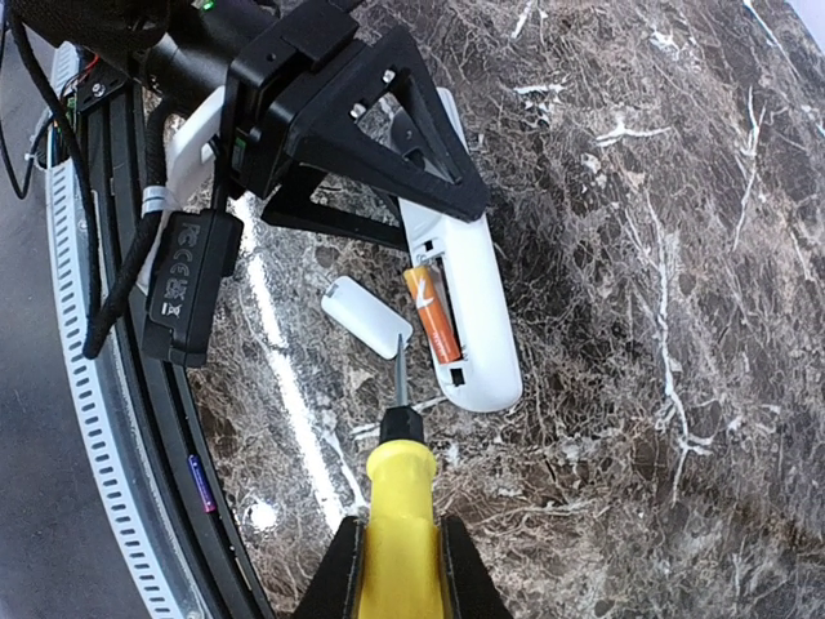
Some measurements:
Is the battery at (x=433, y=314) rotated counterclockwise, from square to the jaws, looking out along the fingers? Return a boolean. True
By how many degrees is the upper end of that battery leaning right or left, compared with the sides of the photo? Left by 22 degrees
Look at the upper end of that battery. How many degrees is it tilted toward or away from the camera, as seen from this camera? Away by 3 degrees
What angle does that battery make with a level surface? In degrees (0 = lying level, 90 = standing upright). 2 degrees
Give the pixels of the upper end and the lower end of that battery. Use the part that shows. (x=413, y=267) and (x=451, y=361)
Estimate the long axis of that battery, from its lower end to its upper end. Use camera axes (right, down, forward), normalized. (-0.37, -0.93, 0.08)
